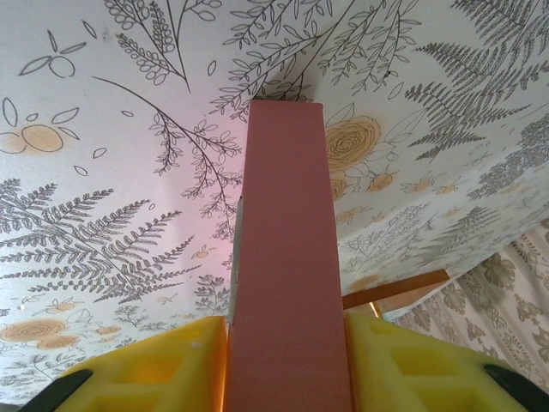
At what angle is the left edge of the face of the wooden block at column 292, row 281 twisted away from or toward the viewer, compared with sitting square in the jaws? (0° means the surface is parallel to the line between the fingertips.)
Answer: toward by 8 deg
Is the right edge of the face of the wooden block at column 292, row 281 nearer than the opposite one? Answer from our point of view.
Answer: no
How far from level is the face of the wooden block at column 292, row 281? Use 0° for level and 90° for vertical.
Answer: 90 deg
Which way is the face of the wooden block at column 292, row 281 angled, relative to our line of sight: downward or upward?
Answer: up
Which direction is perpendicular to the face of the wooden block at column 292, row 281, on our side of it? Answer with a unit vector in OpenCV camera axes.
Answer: x=0.11, y=-0.56, z=-0.82
